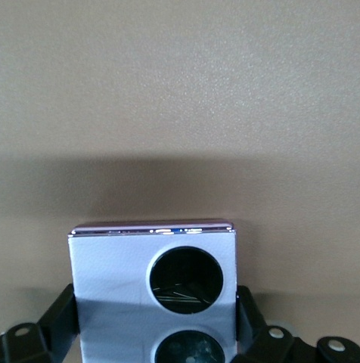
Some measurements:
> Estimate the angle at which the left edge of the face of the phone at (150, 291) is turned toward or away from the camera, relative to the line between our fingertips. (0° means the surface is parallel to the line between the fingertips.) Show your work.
Normal (right, down, forward): [-0.04, 0.12, -0.99]
Line between the fingertips: [1.00, -0.02, 0.01]
Result: 3° away
